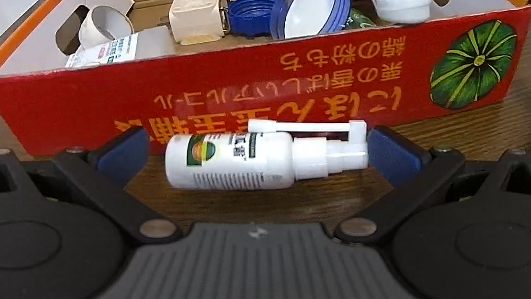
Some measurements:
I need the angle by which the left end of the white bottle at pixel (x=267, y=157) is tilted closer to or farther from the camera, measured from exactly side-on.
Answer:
3° closer to the camera
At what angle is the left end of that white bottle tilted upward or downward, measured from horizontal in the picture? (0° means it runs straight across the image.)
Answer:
9° downward
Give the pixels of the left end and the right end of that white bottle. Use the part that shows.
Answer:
(x=165, y=170) and (x=368, y=137)
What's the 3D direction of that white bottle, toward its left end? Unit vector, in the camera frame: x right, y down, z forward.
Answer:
(-0.99, 0.16, -0.05)
